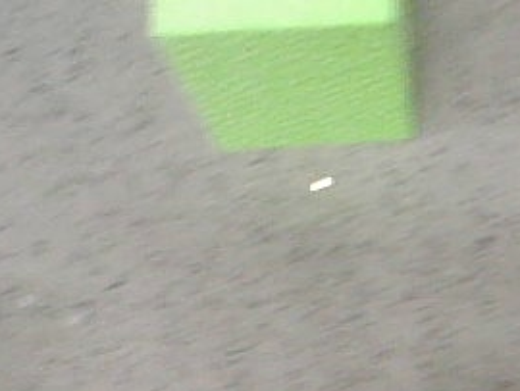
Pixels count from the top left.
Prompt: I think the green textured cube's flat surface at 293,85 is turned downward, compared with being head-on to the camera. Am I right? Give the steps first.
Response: Normal (right, down, forward): x=0.02, y=0.90, z=-0.43
Result: yep

